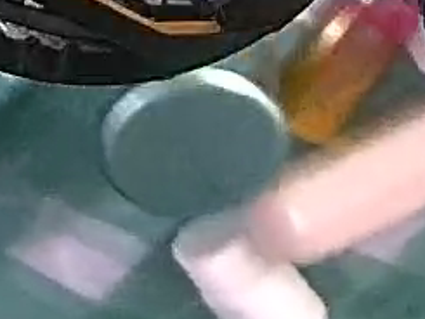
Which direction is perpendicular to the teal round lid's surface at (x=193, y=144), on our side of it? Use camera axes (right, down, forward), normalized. (0.09, 0.56, -0.82)
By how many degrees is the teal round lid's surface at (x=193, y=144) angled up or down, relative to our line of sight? Down by 33 degrees
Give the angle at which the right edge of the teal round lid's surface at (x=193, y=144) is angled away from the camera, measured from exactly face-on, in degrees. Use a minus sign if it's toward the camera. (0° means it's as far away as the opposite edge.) 5
